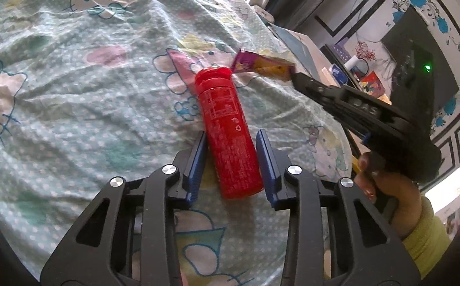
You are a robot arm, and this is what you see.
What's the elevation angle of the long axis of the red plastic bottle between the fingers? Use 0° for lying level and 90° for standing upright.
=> 6 degrees
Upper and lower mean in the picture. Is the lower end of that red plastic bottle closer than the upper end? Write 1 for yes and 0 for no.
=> 1
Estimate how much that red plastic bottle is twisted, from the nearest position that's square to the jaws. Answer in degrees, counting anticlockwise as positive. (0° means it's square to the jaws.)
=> 19
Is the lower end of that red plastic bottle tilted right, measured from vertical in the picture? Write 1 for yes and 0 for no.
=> 1
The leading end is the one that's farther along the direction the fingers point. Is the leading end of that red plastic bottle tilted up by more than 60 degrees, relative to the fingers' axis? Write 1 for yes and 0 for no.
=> 0
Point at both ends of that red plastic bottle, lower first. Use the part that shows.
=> (245, 197) and (211, 67)
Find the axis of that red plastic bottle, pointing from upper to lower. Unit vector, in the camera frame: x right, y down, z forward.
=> x=0.25, y=0.96, z=-0.15
